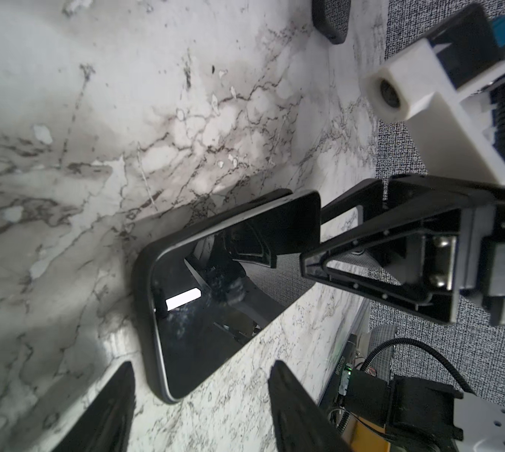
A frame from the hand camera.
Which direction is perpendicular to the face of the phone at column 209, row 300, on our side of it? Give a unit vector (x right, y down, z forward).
[0.82, 0.14, -0.56]

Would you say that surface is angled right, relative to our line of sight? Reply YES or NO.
YES

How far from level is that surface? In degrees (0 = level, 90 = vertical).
5 degrees

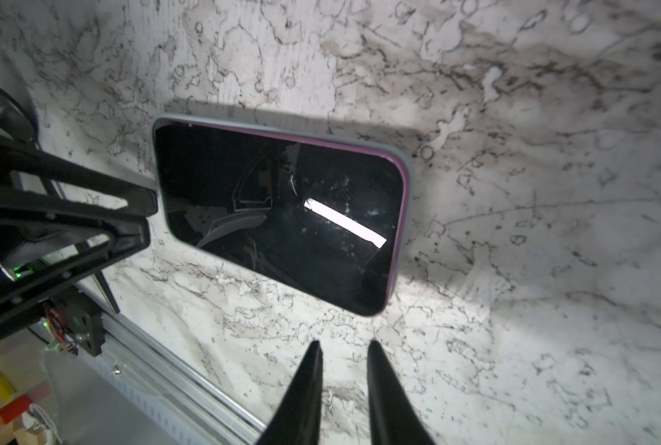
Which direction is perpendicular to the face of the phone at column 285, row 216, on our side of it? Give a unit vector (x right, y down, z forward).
[-0.46, 0.31, -0.83]

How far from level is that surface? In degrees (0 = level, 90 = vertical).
3 degrees

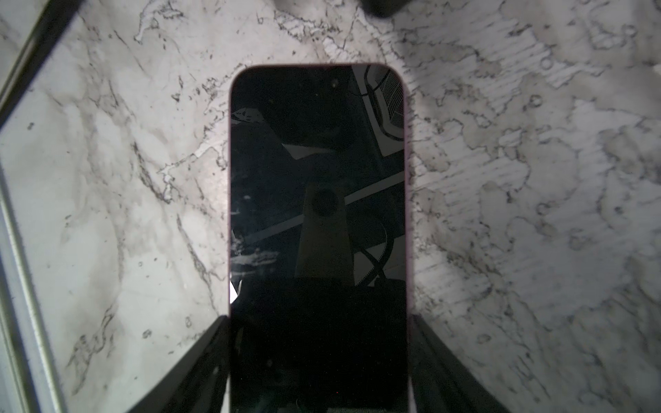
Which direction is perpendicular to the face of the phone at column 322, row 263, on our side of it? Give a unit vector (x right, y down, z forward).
[0.03, -0.04, -1.00]

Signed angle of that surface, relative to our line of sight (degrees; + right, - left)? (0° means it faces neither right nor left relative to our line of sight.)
0

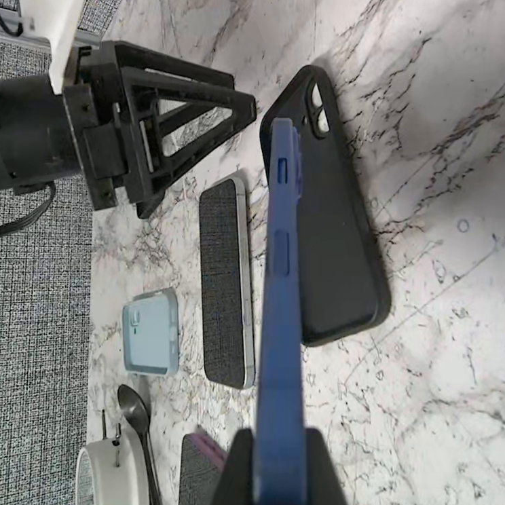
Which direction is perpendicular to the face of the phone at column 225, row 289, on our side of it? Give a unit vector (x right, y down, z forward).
[-0.86, 0.01, -0.52]

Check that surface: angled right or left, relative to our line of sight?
left

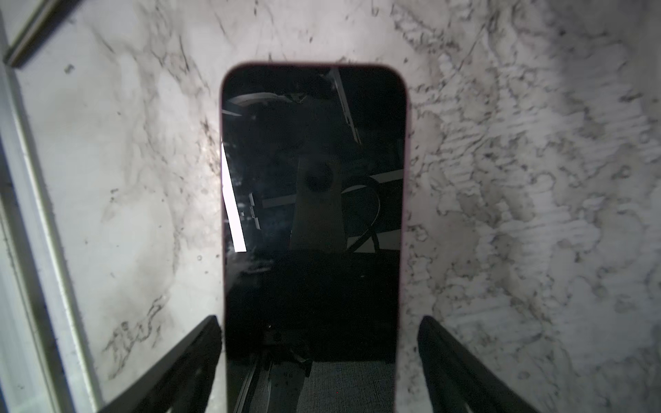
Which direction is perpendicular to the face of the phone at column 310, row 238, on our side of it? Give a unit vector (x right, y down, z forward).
[0.06, 0.09, -0.99]

